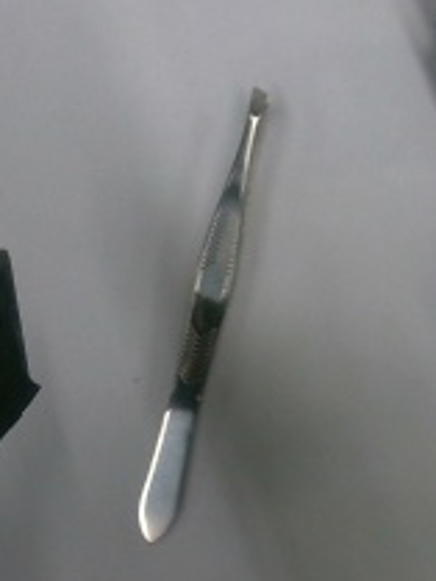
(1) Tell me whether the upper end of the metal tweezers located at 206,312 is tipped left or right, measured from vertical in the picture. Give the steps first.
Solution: Ends: upper 259,94; lower 150,541
Result: Right
